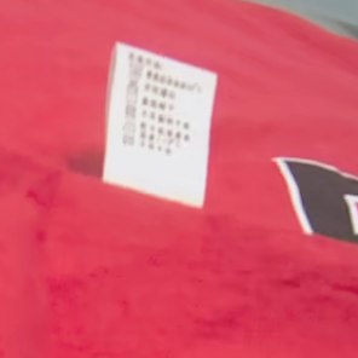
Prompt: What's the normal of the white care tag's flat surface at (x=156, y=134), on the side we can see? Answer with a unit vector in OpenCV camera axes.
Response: (0.52, -0.07, -0.85)

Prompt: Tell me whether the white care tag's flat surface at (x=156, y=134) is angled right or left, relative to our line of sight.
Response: right

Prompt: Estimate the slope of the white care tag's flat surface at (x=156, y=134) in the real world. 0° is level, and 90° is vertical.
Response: 41°

